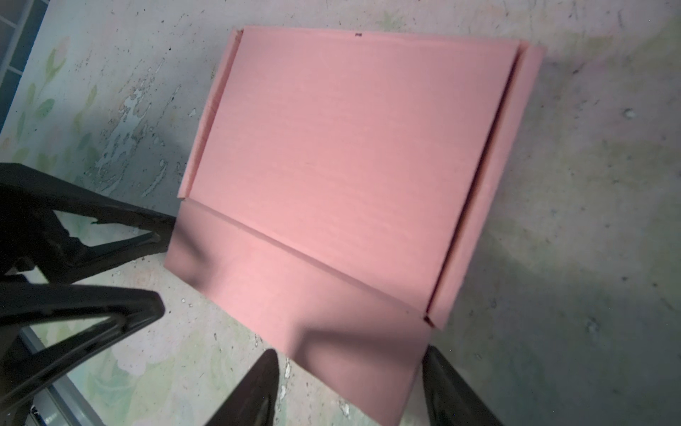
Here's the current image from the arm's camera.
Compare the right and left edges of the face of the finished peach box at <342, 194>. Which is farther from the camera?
left
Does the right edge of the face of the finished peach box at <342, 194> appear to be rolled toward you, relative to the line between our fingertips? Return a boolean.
true
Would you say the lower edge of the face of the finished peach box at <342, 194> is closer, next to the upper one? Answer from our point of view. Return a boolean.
true
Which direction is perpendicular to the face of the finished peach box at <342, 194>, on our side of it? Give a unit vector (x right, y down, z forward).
x=-0.37, y=-0.18, z=-0.91
